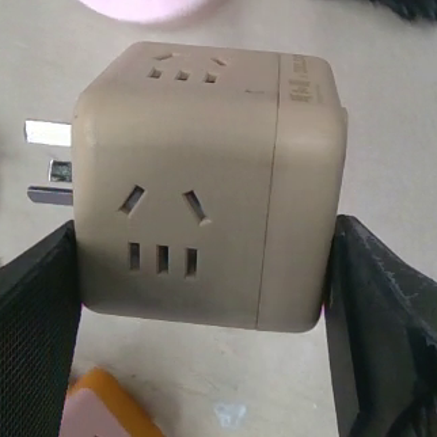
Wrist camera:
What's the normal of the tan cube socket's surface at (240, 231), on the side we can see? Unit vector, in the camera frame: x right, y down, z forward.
(-0.09, 0.47, -0.88)

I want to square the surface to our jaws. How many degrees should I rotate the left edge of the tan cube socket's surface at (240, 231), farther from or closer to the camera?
turn it 3° closer to the camera

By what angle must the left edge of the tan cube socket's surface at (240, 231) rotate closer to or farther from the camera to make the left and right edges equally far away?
turn it 4° closer to the camera

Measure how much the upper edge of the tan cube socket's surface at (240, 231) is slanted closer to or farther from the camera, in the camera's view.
29° closer

